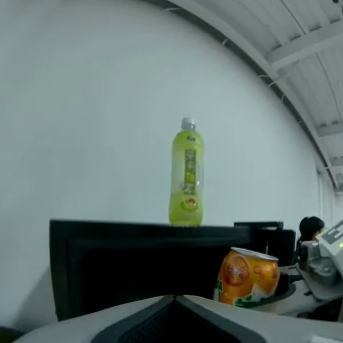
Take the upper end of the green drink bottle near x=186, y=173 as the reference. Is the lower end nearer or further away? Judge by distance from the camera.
Nearer.
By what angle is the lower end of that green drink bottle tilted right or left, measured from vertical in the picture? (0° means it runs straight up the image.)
1 degree left.
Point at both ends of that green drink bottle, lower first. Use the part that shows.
x=185, y=225 and x=187, y=117
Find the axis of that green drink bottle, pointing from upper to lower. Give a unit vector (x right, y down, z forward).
x=-0.04, y=0.94, z=-0.33
